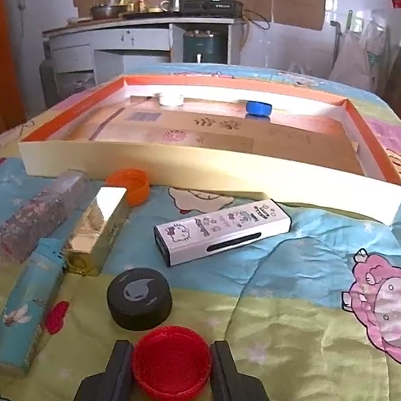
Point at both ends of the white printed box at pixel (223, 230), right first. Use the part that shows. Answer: (288, 210) and (158, 250)
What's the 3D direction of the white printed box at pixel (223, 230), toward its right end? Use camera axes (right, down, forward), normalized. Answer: (0.90, -0.24, 0.36)
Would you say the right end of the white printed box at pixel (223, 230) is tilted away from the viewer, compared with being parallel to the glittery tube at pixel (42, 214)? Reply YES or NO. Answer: NO
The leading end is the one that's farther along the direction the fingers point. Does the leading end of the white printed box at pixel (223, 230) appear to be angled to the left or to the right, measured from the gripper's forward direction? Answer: To the right
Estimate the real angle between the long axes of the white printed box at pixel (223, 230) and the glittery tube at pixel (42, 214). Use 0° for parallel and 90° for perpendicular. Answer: 43 degrees
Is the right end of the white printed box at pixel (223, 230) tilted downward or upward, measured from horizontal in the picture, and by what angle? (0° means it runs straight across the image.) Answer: Upward by 17 degrees
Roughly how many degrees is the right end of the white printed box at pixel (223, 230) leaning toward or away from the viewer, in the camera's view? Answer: Away from the viewer by 25 degrees
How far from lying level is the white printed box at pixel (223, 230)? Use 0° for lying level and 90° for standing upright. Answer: 1 degree
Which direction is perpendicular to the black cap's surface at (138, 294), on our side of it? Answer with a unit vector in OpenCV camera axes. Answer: (-0.04, -0.79, -0.61)
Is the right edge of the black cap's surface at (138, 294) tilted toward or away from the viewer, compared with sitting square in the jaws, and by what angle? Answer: Toward the viewer by 6 degrees
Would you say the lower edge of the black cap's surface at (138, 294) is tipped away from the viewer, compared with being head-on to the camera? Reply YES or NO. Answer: NO
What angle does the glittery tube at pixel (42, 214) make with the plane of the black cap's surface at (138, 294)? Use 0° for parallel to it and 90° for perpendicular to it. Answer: 4 degrees
